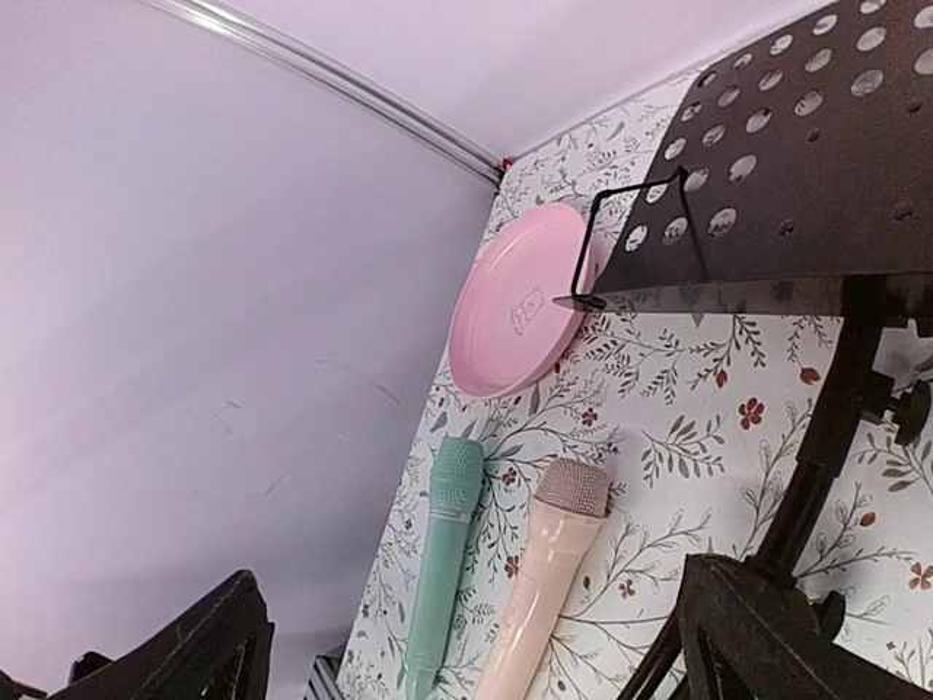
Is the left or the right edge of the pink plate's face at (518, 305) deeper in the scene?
Left.
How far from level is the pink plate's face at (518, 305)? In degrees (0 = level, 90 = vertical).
3°.
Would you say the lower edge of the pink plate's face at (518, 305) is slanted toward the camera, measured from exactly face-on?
Yes.
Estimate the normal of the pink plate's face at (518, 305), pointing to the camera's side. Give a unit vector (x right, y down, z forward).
x=-0.84, y=-0.34, z=-0.43
